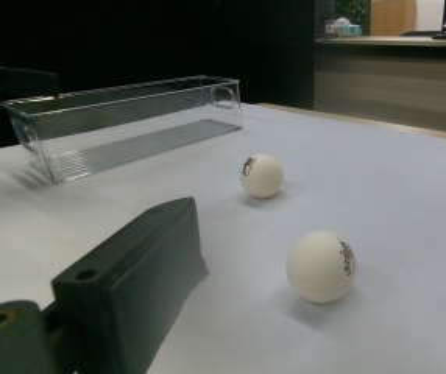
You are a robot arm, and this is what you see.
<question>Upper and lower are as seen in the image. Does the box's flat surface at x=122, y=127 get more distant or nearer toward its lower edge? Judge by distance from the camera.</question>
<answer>More distant</answer>
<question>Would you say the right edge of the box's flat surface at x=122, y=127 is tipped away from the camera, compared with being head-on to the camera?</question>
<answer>Yes</answer>
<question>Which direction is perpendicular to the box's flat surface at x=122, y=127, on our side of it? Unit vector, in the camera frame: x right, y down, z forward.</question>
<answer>(0.63, 0.33, -0.71)</answer>
